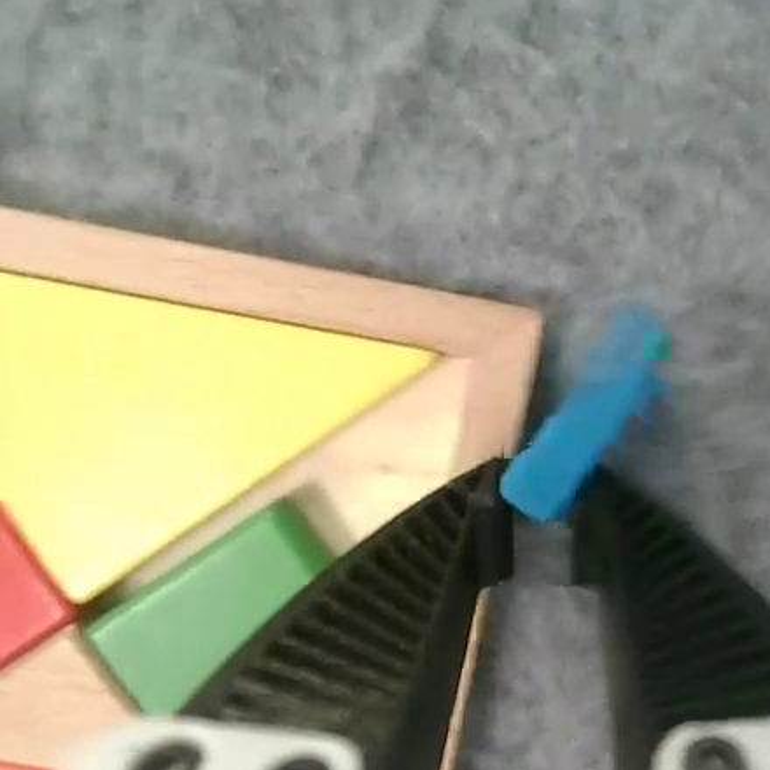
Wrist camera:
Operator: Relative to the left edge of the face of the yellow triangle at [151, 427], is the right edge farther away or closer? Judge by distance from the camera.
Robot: Closer.
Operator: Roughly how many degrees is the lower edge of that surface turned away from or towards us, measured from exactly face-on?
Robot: 8 degrees away from us.
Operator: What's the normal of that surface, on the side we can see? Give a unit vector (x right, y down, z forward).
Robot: x=-0.19, y=0.08, z=-0.98
